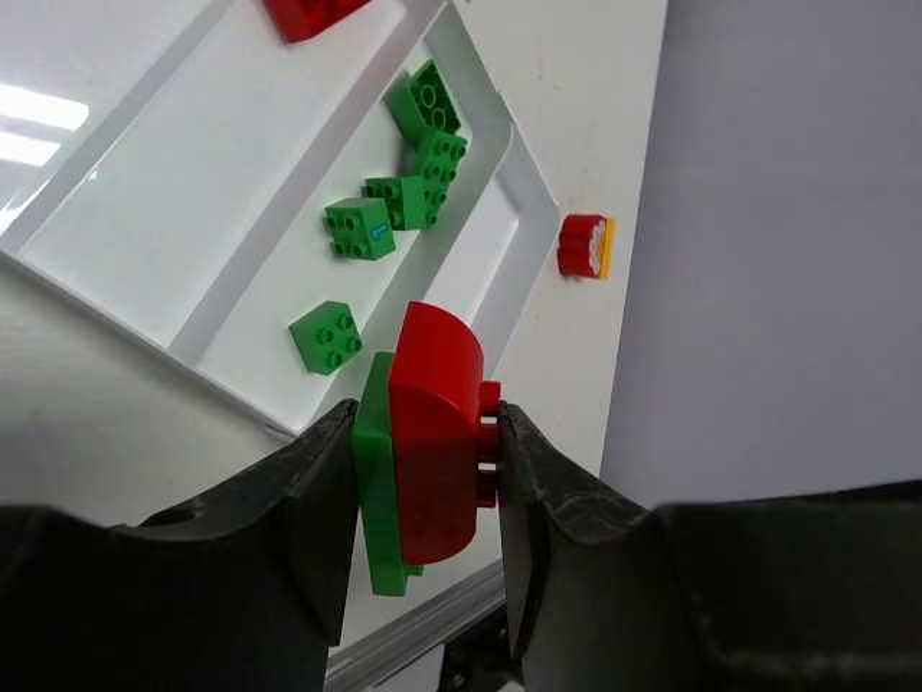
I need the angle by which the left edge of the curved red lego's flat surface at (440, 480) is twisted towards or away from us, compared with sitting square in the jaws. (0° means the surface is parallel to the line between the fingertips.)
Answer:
away from us by 2°
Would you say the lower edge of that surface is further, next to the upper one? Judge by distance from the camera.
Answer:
yes
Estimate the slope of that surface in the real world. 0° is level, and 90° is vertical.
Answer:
57°
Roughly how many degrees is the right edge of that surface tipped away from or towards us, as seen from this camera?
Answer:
towards us by 4°
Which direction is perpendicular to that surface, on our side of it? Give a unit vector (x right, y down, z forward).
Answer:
(-0.02, 0.59, -0.81)
